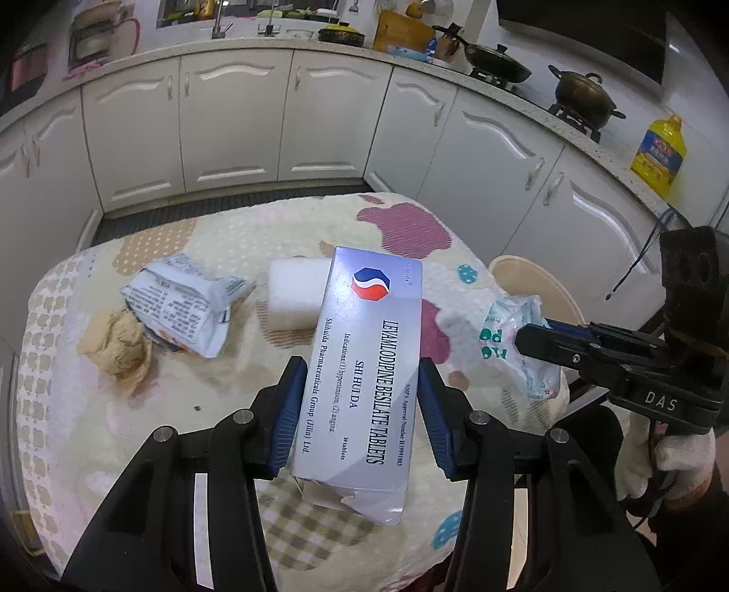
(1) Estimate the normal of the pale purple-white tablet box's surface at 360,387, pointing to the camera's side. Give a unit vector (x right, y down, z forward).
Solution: x=0.14, y=-0.50, z=-0.85
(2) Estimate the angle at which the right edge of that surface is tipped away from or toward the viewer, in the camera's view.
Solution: 7° away from the viewer
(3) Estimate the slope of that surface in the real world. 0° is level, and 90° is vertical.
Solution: 12°
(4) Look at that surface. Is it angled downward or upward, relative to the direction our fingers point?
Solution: upward
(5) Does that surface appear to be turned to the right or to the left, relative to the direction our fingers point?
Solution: to the right
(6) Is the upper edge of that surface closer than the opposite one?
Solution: no
